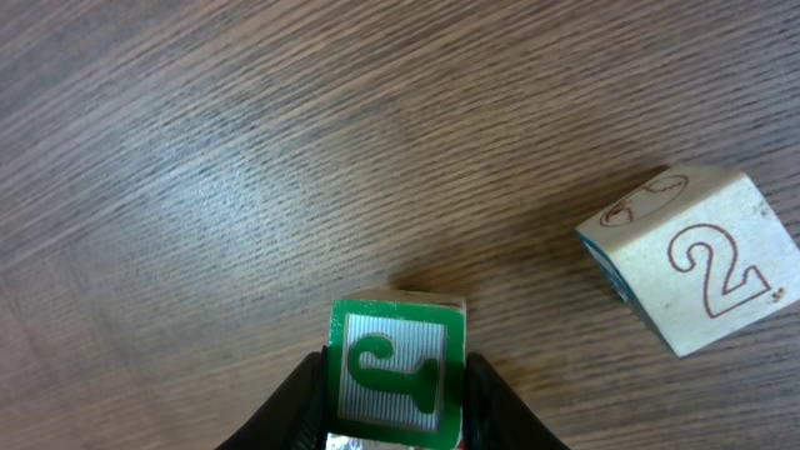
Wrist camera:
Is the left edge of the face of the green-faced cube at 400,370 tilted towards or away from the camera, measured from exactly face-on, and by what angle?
7 degrees away from the camera

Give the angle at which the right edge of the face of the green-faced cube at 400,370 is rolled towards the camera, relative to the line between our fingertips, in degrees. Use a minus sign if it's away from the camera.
7

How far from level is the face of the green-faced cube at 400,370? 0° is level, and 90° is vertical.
12 degrees

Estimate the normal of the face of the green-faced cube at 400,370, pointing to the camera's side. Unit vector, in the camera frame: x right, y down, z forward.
x=-0.11, y=-0.01, z=-0.99

